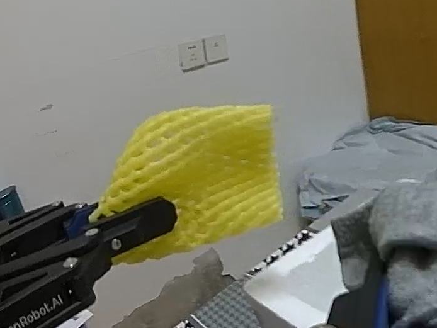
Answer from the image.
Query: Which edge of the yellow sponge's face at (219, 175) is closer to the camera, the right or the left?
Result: left
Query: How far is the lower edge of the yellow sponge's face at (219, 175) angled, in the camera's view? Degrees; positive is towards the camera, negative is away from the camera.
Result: -13
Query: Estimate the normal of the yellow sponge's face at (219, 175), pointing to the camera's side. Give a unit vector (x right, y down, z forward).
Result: [0.23, 0.20, -0.95]
